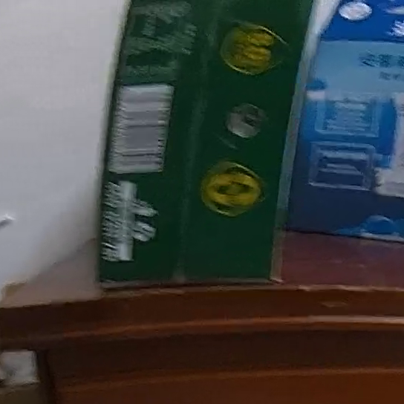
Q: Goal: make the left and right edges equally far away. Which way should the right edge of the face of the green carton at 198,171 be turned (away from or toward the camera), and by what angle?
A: Turn it 7 degrees away from the camera.
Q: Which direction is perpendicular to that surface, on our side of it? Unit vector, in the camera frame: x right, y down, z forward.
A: x=-0.11, y=0.05, z=-0.99
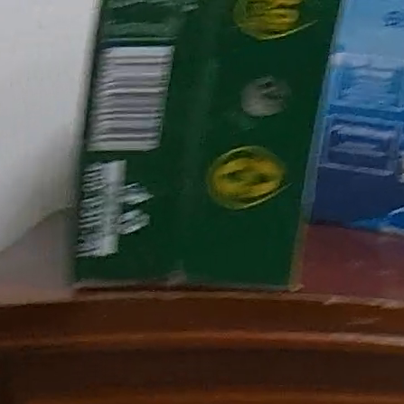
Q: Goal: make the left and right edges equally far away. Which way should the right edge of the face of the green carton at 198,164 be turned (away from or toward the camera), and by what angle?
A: Turn it 3 degrees away from the camera.
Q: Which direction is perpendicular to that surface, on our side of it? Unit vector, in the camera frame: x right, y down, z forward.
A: x=-0.05, y=0.10, z=-0.99
